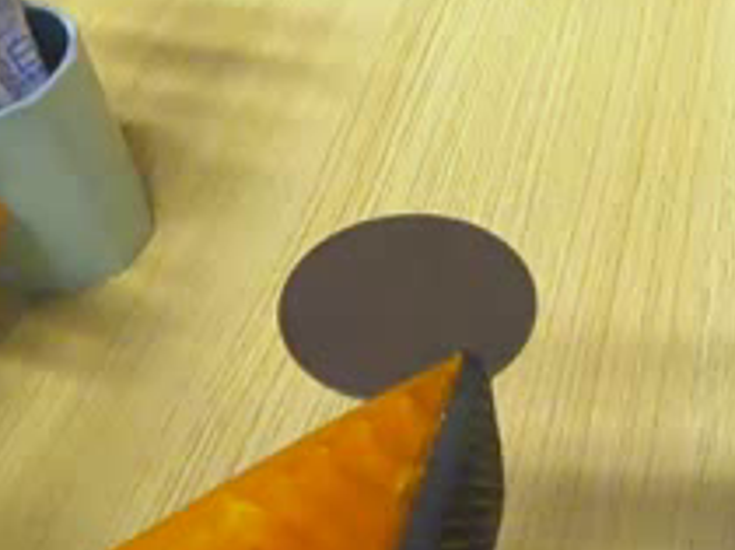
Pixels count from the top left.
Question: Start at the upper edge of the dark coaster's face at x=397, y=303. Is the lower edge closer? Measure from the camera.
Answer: Yes

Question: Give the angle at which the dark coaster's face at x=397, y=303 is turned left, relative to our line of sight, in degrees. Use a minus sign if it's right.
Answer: 12

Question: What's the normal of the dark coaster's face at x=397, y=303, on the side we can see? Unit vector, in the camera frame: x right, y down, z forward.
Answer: x=-0.19, y=-0.59, z=-0.78

